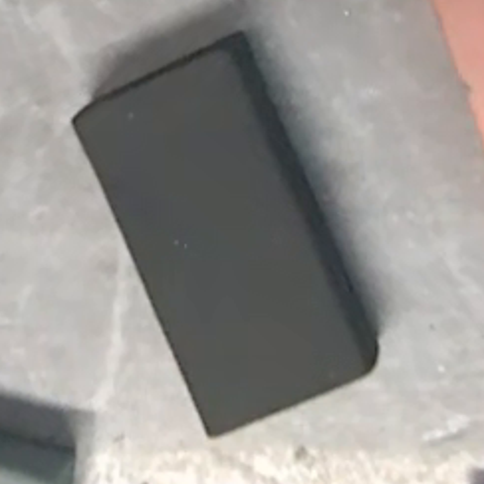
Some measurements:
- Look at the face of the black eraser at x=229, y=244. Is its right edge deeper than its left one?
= No
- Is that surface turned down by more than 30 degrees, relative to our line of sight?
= No
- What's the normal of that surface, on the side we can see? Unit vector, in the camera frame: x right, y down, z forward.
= (-0.18, 0.30, -0.94)
